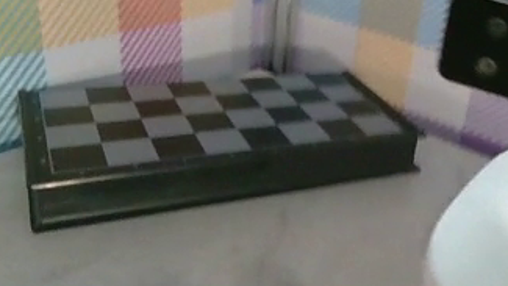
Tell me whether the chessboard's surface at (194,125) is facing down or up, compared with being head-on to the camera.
Up
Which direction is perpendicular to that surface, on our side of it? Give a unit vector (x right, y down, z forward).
x=0.05, y=-0.88, z=-0.46
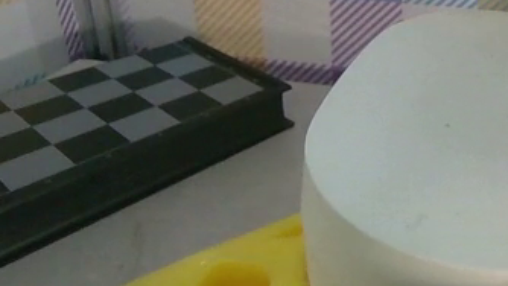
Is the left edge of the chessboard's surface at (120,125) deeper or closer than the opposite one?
Deeper
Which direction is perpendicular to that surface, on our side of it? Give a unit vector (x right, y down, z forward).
x=-0.11, y=-0.85, z=-0.52
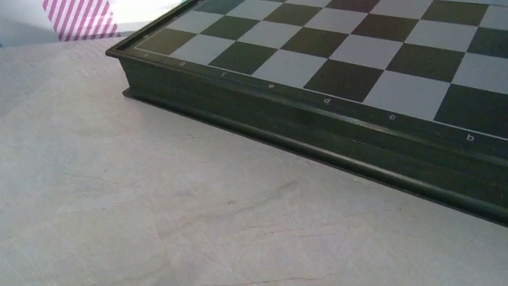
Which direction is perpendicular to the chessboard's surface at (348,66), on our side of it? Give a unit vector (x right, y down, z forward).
x=-0.08, y=-0.75, z=-0.66
